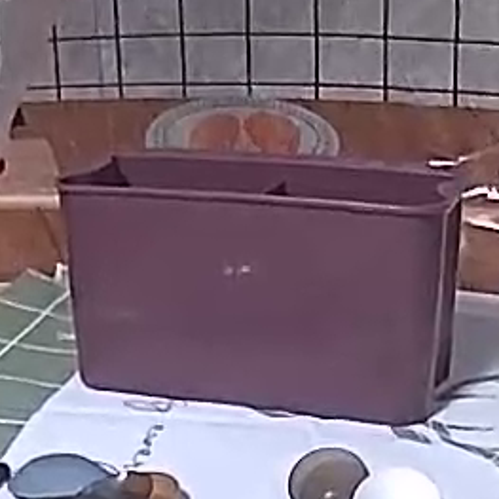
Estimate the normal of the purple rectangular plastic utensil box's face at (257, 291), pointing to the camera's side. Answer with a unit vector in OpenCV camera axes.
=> (-0.32, 0.30, -0.90)
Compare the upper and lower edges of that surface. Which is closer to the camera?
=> Upper.
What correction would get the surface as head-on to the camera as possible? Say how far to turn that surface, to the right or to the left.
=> Turn it 19° right.
